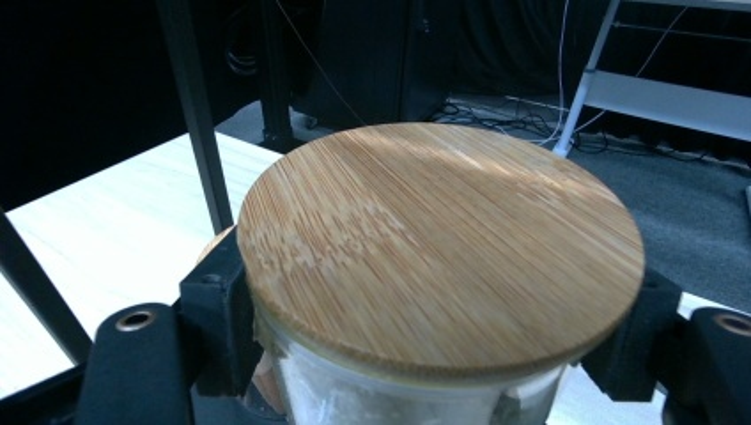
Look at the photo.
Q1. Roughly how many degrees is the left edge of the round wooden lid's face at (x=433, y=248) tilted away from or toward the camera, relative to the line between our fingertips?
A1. 0 degrees

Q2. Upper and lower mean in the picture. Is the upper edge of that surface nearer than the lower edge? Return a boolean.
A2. false

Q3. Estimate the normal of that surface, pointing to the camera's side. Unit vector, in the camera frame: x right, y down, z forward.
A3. (0.01, -0.77, -0.63)

